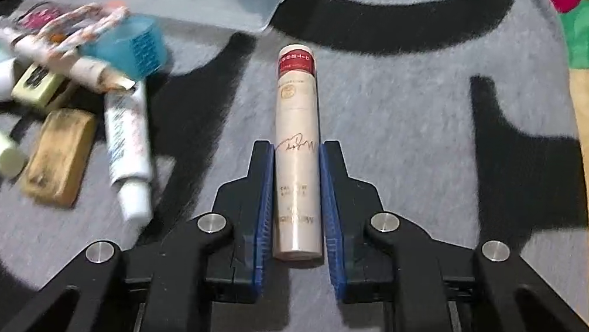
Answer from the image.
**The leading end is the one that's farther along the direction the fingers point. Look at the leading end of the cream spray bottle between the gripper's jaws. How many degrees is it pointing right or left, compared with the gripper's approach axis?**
right by 1 degree

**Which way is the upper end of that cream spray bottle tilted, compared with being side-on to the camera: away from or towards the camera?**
away

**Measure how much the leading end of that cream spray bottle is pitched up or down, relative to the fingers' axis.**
up by 33 degrees

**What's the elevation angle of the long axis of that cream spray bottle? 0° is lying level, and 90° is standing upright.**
1 degree

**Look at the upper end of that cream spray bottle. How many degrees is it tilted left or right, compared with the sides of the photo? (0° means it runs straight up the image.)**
0 degrees

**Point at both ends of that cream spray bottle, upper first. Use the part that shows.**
(299, 44) and (298, 261)

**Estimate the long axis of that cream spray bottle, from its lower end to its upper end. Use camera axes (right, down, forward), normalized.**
x=0.01, y=-0.90, z=0.44

